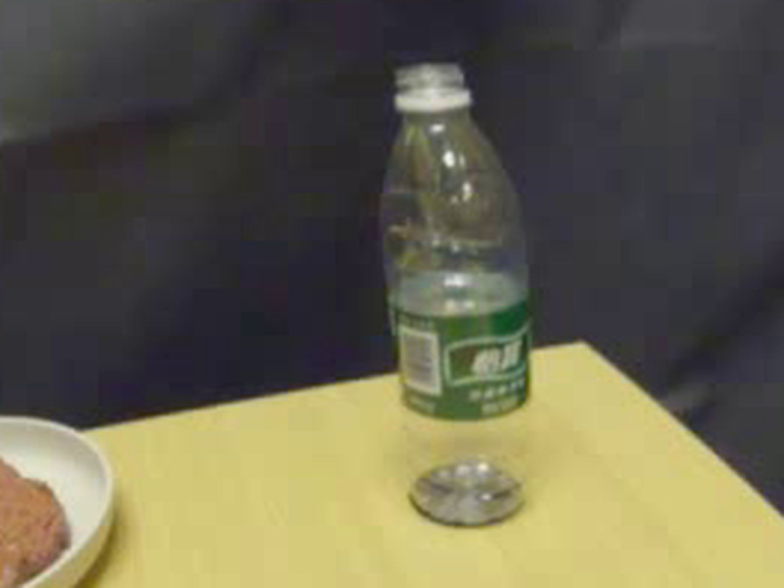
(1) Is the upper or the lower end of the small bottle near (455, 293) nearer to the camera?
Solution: Upper.
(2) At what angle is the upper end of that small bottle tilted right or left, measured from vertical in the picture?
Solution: Left by 3 degrees.
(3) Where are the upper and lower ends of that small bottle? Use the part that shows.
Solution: (431, 64) and (458, 524)
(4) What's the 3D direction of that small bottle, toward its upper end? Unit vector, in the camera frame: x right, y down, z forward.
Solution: x=-0.05, y=-0.98, z=-0.18
